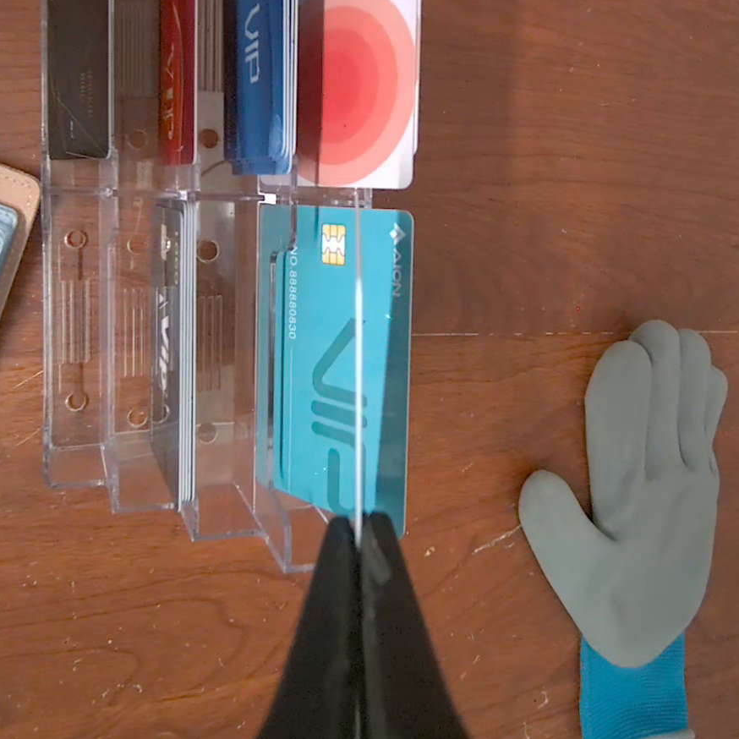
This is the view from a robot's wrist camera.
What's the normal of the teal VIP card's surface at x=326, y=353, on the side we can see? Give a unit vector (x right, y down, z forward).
[-0.53, 0.25, -0.81]

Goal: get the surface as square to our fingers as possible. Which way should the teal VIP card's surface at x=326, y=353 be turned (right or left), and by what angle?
Turn it 36° right

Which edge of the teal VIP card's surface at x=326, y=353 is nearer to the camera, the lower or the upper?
The upper edge

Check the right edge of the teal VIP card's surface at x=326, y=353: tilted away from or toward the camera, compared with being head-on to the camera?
Toward the camera

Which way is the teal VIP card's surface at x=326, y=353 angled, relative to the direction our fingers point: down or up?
Up

